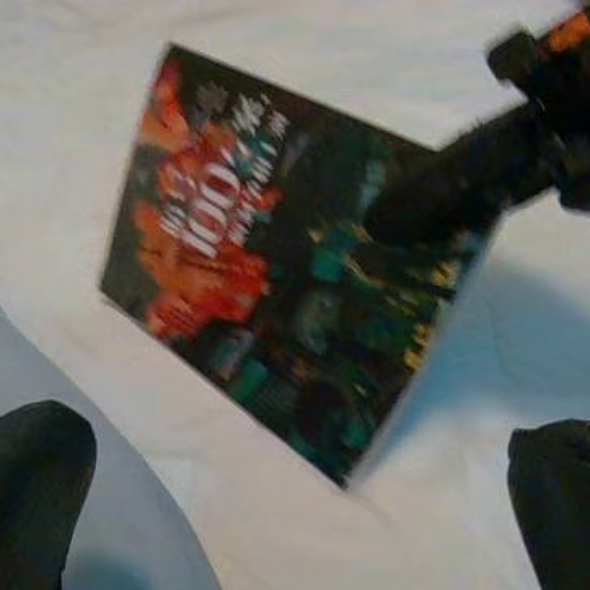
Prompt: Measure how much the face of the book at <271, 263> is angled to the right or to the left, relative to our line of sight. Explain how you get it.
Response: Normal (right, down, forward): (-0.58, 0.04, -0.81)
Result: 38° to the left

